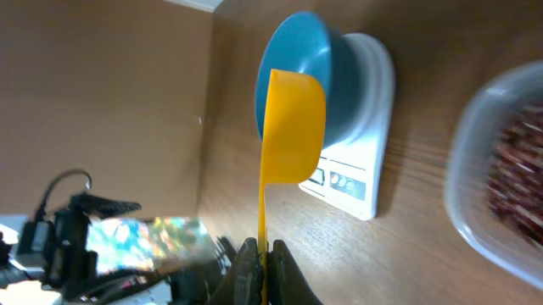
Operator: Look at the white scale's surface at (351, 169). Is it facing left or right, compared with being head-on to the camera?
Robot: Left.
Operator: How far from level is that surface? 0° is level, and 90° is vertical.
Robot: 6 degrees.
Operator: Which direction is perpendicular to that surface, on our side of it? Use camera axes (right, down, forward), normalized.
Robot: [-0.89, 0.05, -0.46]
